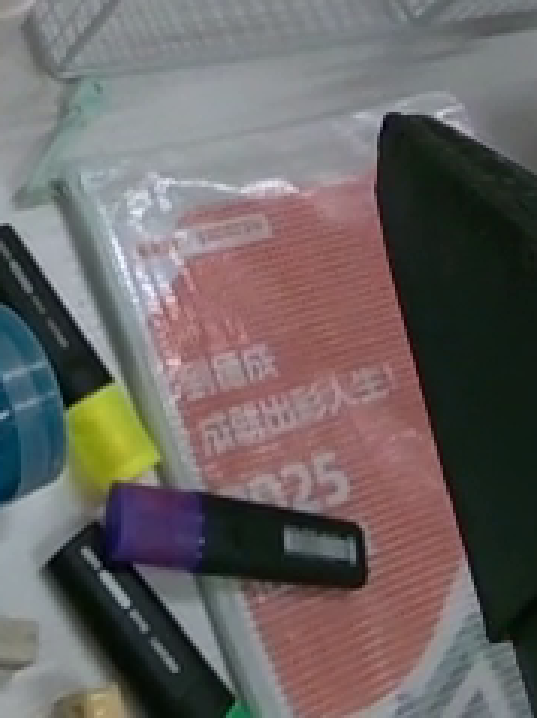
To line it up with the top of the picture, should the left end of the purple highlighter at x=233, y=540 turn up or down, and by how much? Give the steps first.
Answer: Ends: left x=104, y=521; right x=367, y=560
Result: Turn it 8 deg down.
